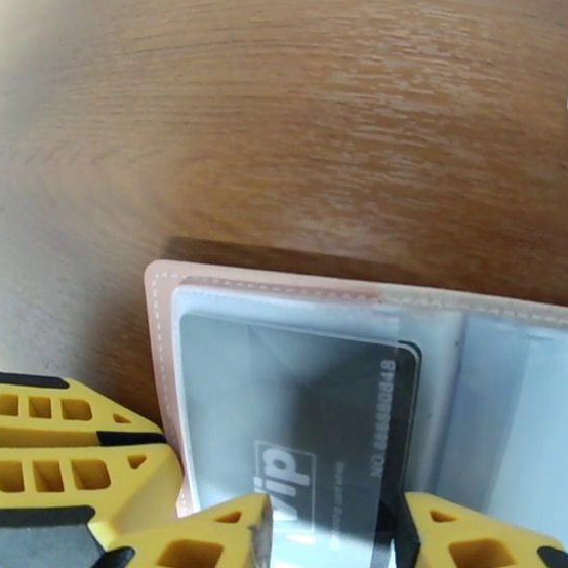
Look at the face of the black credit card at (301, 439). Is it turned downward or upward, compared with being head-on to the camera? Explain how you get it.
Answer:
Normal (right, down, forward): (-0.38, 0.14, -0.91)
Result: downward
